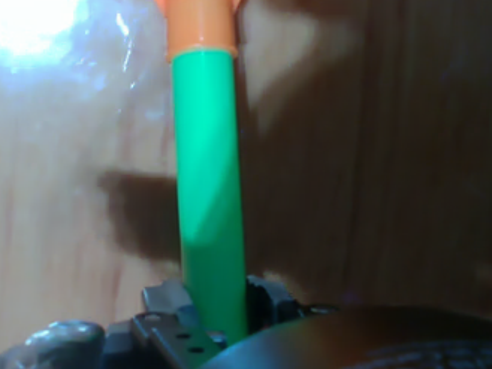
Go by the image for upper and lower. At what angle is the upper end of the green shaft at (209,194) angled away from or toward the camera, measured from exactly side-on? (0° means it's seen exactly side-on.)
5° away from the camera.
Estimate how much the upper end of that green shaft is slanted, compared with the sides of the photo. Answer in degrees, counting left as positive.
4
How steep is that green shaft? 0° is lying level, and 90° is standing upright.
21°.
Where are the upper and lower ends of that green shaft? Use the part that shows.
(199,50) and (220,344)
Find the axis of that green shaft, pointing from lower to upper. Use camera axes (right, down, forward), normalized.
(-0.07, -0.99, 0.09)
